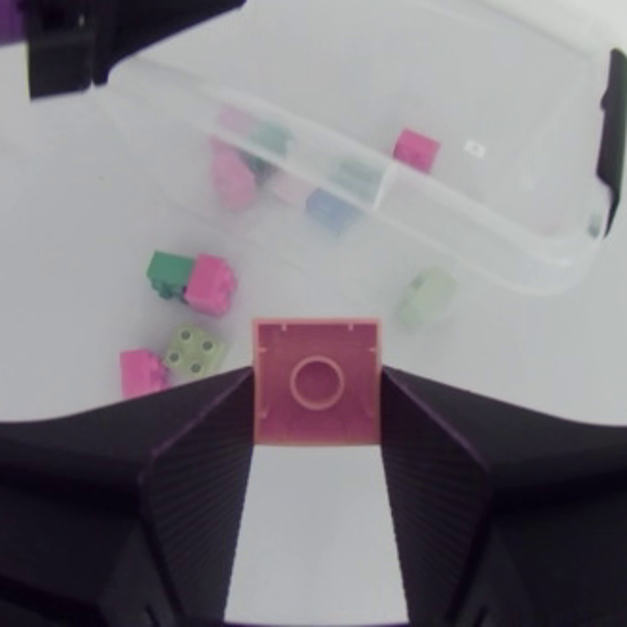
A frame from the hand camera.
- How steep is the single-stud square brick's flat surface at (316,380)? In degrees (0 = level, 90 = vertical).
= 18 deg
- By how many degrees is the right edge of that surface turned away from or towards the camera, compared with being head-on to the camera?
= 5 deg towards
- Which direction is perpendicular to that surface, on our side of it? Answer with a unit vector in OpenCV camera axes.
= (-0.09, -0.02, -1.00)
